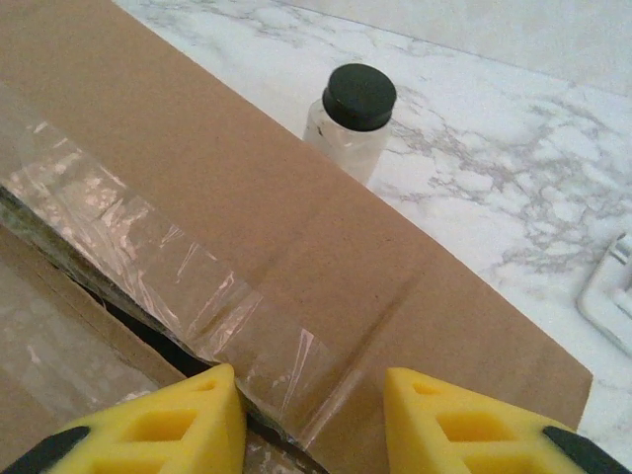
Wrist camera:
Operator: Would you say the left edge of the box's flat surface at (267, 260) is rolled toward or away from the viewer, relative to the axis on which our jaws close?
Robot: Toward the viewer.
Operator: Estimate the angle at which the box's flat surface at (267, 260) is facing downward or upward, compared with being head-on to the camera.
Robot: Upward by 22 degrees.
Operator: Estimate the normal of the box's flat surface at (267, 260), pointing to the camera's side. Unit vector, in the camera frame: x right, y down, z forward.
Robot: (0.23, -0.43, -0.87)
